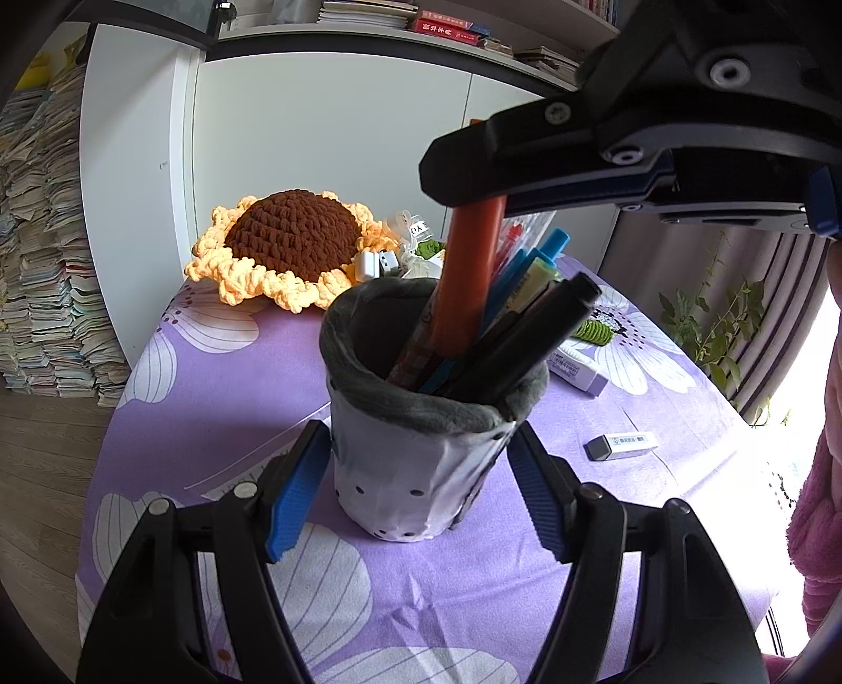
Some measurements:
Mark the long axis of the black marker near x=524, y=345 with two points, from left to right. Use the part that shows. x=455, y=409 and x=591, y=278
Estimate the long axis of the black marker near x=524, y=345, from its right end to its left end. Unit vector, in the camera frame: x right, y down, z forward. [-0.62, 0.68, 0.39]
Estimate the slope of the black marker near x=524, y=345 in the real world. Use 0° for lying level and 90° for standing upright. 60 degrees
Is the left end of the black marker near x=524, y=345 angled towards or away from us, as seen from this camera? Away
